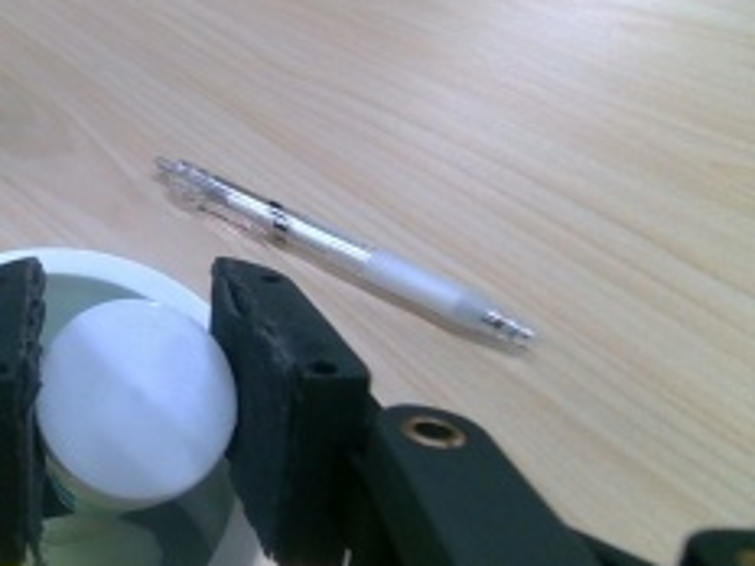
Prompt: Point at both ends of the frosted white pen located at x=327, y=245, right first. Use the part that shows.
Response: x=531, y=337 and x=153, y=167

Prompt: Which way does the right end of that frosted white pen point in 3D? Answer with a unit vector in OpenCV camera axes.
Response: x=0.87, y=0.44, z=-0.23

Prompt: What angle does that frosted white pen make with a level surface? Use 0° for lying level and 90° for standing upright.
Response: 1°

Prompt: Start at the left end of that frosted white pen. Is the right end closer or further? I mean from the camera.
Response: closer

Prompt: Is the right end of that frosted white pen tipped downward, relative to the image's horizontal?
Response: yes

